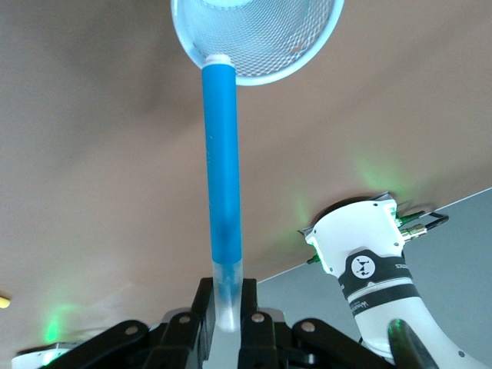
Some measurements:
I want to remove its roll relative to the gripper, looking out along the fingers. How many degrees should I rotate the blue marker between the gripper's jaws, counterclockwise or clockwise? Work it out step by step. Ends: lower (231, 331); upper (216, 55)
Axis, upper to lower (right, down, forward): (0.04, 0.98, 0.18)
Fingers: (0.00, -0.11, 0.99)
Result: Turn it clockwise by 1°.
